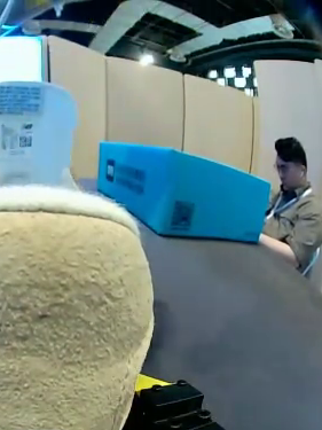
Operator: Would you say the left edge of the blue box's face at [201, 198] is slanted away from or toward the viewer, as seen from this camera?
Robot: toward
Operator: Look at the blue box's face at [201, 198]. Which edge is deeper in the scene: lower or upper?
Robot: lower
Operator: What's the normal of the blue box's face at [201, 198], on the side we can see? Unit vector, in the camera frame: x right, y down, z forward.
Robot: x=0.50, y=0.31, z=-0.81
